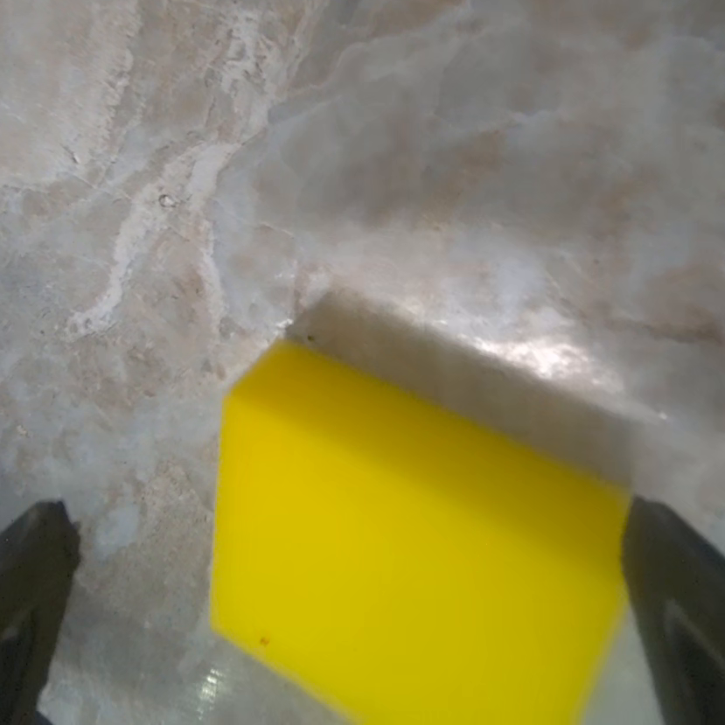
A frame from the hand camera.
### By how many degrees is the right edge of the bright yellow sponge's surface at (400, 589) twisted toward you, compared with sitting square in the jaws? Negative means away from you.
26

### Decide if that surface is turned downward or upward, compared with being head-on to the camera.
Downward.

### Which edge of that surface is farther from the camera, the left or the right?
The left edge.

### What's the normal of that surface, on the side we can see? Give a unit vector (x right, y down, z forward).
x=-0.42, y=0.47, z=-0.78

